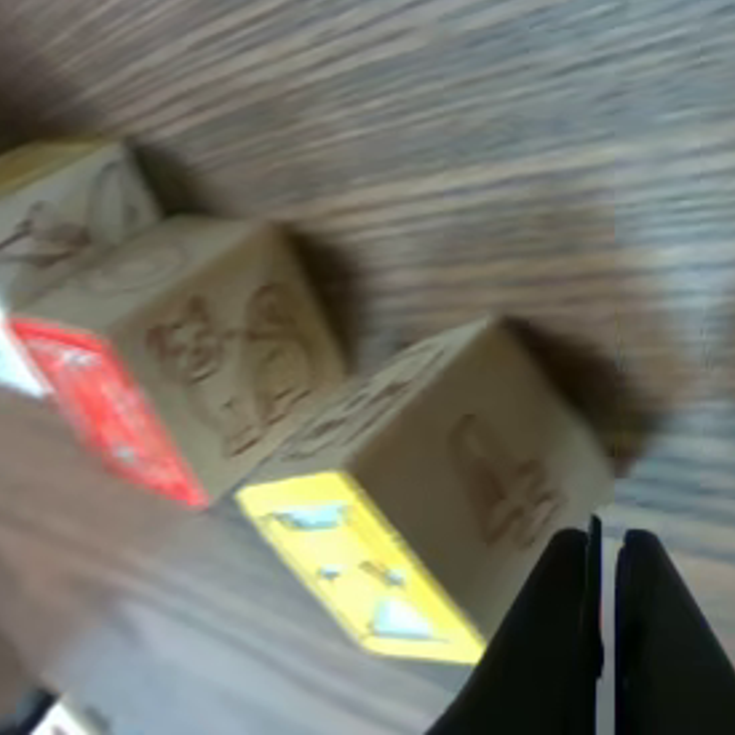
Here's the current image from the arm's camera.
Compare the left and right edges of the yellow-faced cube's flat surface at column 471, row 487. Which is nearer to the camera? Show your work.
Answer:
Normal (right, down, forward): (0.48, -0.18, -0.86)
Result: the left edge
